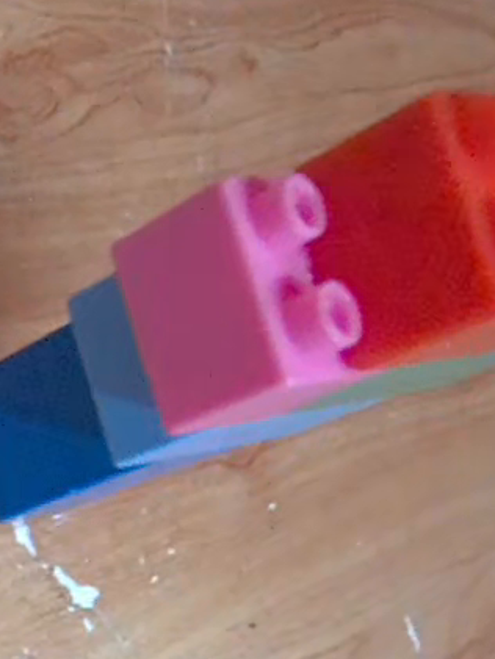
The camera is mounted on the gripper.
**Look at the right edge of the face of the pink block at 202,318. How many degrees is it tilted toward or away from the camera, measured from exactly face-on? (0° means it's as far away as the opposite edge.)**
30° toward the camera

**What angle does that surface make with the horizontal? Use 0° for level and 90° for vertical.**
86°

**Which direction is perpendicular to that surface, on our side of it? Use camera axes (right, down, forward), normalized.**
[-0.48, 0.11, -0.87]

